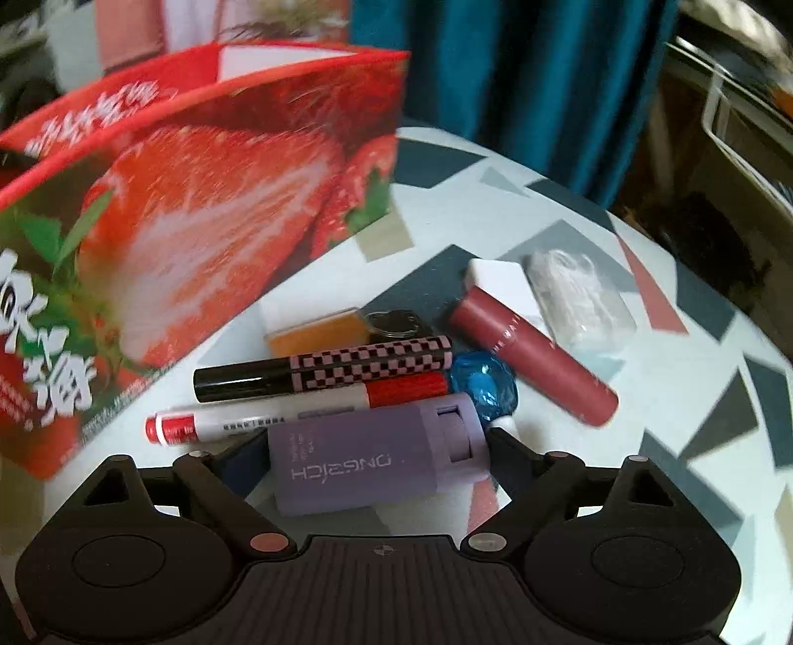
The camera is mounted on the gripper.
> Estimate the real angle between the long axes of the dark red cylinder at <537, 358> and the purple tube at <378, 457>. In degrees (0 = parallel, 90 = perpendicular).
47°
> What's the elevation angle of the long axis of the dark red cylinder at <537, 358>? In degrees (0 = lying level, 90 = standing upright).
14°
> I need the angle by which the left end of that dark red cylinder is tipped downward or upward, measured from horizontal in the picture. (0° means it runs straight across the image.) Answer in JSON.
{"direction": "up", "degrees": 39}
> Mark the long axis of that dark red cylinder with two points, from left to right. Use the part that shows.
<461, 300> and <609, 419>
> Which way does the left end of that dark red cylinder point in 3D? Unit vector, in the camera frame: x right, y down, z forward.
(-0.81, -0.58, 0.07)
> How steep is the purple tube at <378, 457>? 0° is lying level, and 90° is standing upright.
5°
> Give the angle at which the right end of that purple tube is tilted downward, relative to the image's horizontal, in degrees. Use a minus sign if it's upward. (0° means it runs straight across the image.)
-11
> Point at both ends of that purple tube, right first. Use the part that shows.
<483, 433> and <271, 476>
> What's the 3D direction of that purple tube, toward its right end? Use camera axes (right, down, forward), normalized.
(0.97, -0.16, 0.18)
